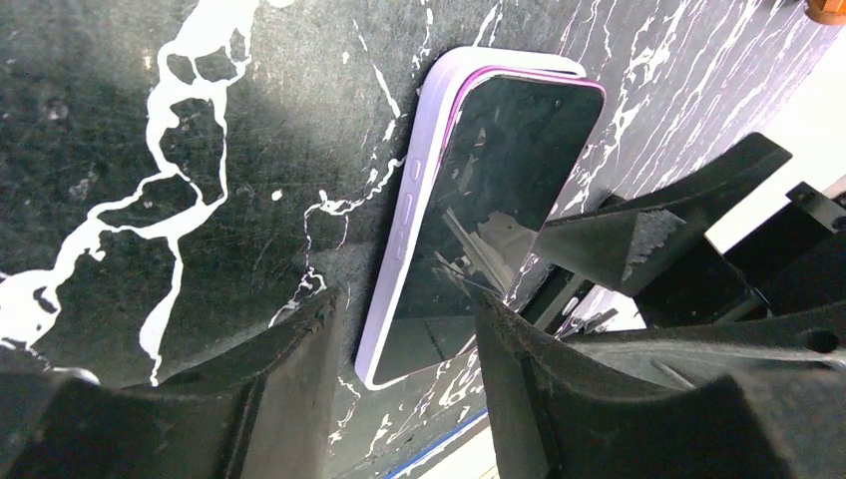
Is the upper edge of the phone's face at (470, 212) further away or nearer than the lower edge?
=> nearer
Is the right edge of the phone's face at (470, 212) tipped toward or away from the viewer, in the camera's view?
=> away
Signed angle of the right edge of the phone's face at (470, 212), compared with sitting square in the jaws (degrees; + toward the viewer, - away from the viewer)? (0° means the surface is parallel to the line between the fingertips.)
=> -33
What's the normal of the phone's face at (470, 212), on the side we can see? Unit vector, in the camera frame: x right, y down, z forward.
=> x=0.55, y=0.60, z=-0.58
